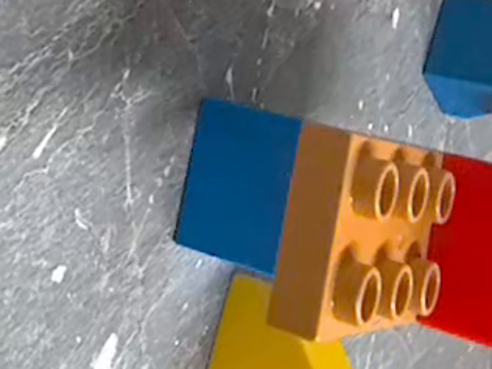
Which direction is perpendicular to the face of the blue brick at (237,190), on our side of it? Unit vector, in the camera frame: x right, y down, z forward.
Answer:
[-0.29, -0.01, -0.96]
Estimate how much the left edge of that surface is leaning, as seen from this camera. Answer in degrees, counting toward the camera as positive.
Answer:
-17
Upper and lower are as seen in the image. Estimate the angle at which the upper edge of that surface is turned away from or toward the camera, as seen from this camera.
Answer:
0°
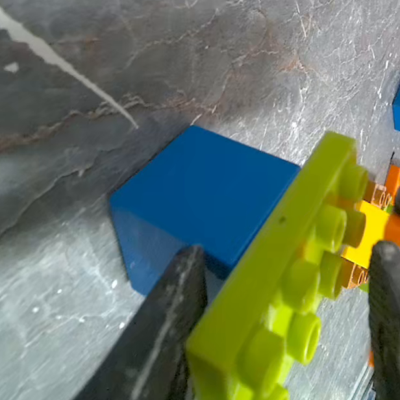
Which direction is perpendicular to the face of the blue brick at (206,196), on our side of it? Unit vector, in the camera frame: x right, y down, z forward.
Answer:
[-0.14, -0.69, -0.71]
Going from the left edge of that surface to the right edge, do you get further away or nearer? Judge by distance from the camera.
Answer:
nearer
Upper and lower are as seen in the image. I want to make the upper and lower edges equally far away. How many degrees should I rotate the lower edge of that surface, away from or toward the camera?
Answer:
turn it away from the camera by 45°
